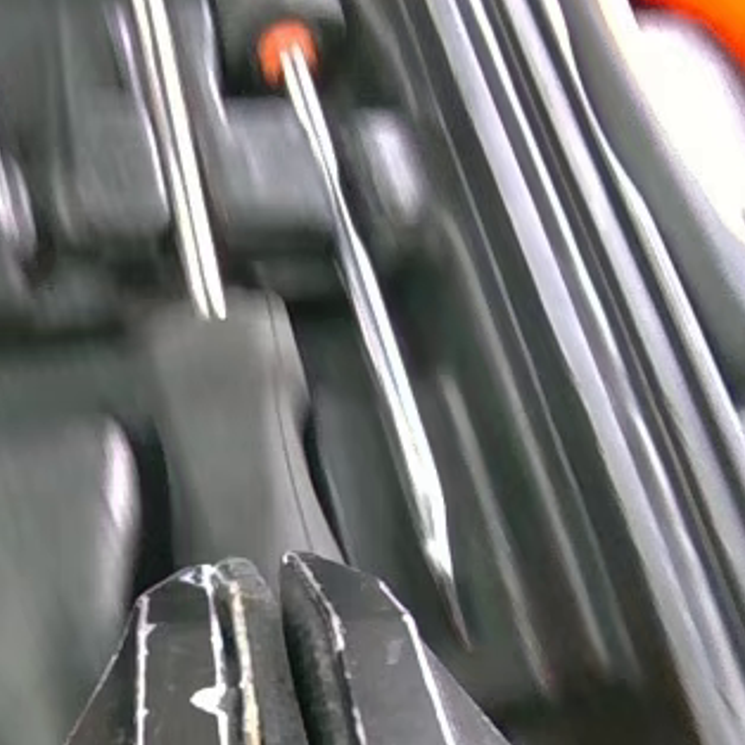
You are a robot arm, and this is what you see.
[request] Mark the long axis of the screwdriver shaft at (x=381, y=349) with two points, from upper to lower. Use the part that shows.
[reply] (x=292, y=47) and (x=465, y=639)
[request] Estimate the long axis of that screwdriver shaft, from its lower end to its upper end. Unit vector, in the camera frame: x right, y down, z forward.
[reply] (-0.26, -0.91, 0.33)
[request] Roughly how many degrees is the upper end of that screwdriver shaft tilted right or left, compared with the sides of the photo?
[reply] 16° left
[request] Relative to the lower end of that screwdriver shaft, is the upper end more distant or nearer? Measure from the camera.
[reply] more distant
